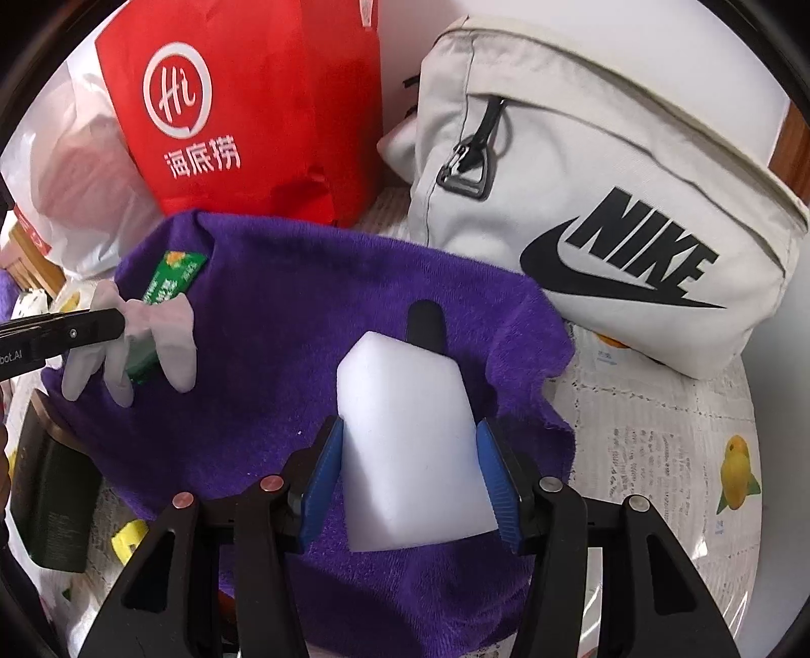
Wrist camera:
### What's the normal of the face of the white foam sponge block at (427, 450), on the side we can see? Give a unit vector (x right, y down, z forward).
(0.49, -0.54, -0.68)

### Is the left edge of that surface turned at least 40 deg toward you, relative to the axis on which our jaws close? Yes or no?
no

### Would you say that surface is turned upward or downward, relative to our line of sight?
up

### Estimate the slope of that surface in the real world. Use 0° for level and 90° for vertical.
30 deg

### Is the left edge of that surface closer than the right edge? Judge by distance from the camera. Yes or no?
yes

